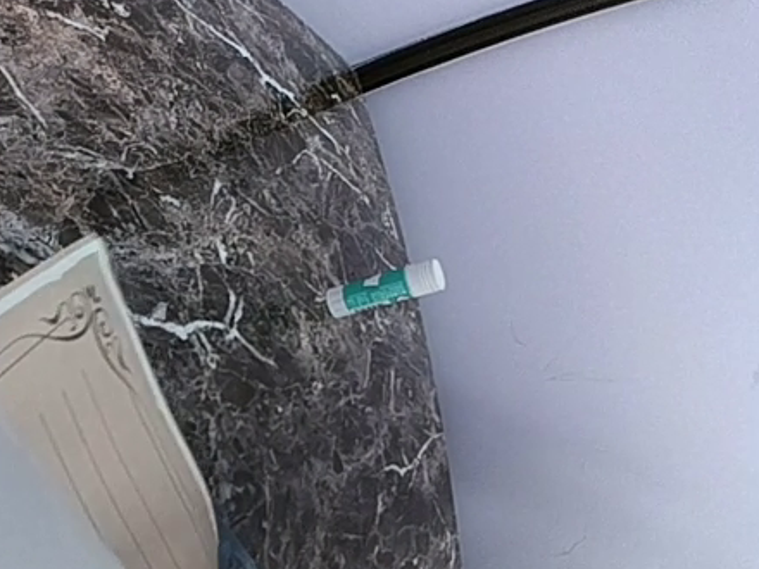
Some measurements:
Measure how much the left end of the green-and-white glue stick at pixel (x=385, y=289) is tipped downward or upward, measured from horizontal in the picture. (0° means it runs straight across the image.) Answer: Down by 15°
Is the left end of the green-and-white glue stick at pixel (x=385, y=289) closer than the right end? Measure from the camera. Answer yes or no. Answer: No
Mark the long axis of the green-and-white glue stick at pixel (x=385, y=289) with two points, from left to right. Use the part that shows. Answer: (x=327, y=305) and (x=443, y=273)
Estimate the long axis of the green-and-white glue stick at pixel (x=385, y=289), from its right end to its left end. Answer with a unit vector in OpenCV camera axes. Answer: (-0.92, 0.26, 0.31)
